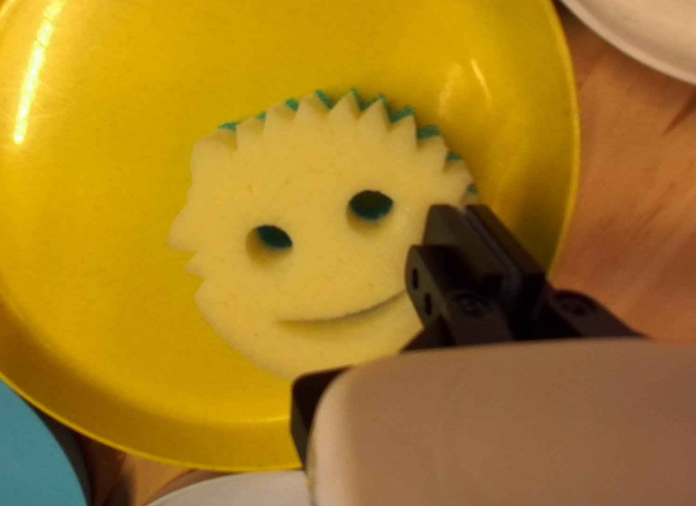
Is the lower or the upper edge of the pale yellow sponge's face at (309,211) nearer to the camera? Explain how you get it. Normal (right, down, forward): (0.03, 0.33, -0.94)
Result: The upper edge.
